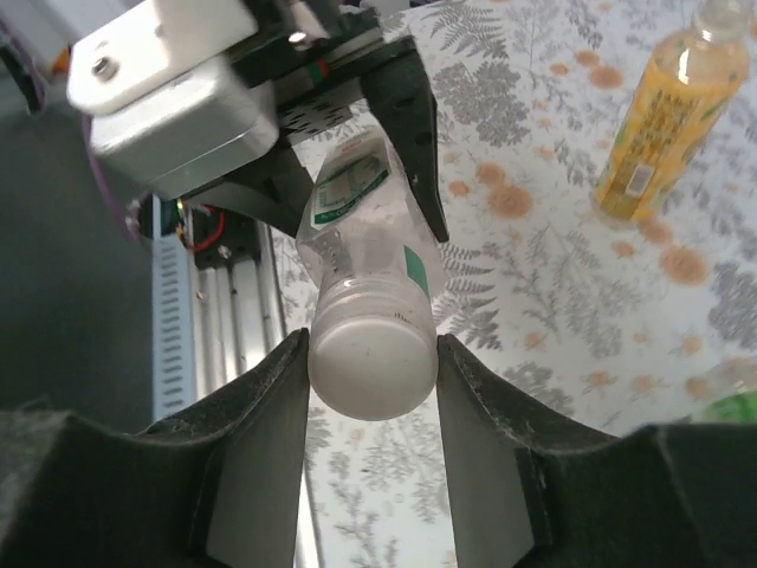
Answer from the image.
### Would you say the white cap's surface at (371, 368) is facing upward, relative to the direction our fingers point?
Yes.

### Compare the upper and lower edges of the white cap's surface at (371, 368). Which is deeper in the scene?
The lower edge.

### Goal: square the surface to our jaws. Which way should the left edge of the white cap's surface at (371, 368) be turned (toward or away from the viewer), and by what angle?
Turn it 1 deg away from the viewer.

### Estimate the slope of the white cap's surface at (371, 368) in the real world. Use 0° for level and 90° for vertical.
53 deg.

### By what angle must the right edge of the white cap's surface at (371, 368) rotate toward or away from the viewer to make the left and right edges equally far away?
0 deg.

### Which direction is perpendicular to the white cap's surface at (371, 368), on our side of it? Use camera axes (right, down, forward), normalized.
(0.01, 0.42, -0.91)

